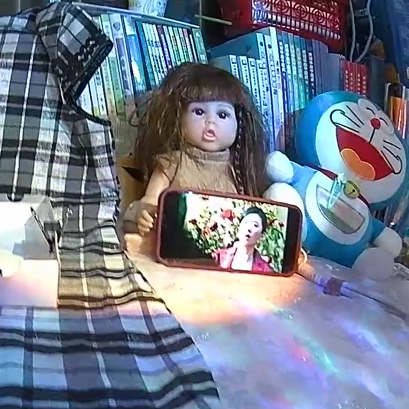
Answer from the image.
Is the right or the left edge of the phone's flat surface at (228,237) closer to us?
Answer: left
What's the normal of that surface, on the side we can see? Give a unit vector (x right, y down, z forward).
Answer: [0.33, 0.04, -0.94]
